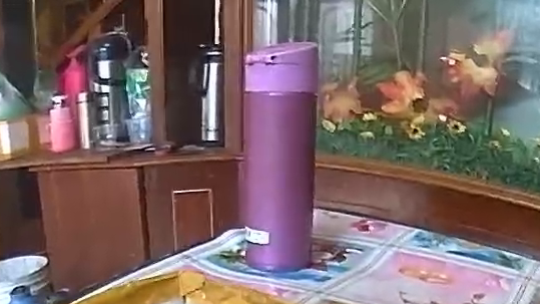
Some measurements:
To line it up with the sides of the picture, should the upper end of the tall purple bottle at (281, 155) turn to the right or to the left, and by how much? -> turn it 3 deg left
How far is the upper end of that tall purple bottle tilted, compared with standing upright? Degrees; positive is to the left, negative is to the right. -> -1
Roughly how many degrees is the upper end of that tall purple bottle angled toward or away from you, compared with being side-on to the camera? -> 7 deg toward
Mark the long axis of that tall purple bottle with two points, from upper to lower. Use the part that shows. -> (286, 42) and (276, 271)
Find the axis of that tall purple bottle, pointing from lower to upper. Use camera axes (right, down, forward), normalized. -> x=0.03, y=-0.99, z=-0.11
